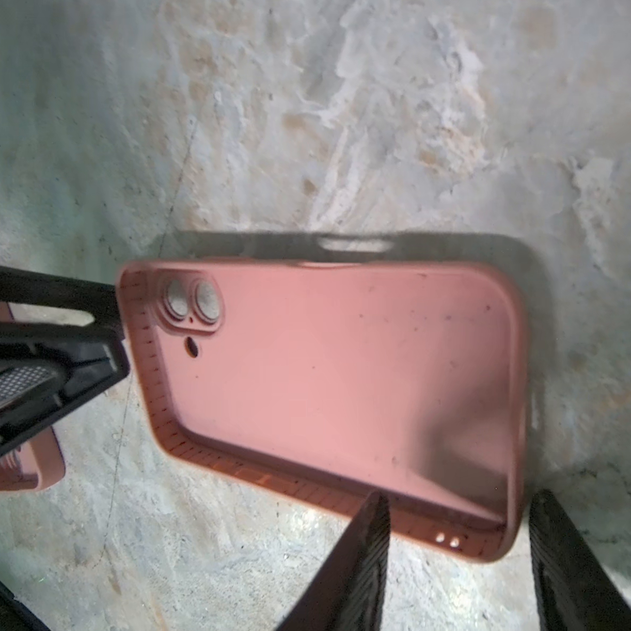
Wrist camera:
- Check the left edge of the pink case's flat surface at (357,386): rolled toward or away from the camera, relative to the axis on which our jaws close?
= away
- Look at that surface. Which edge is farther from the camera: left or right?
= left
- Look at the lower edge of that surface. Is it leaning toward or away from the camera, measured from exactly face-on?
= away
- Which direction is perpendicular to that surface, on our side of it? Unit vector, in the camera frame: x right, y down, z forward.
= [-0.67, 0.22, -0.70]
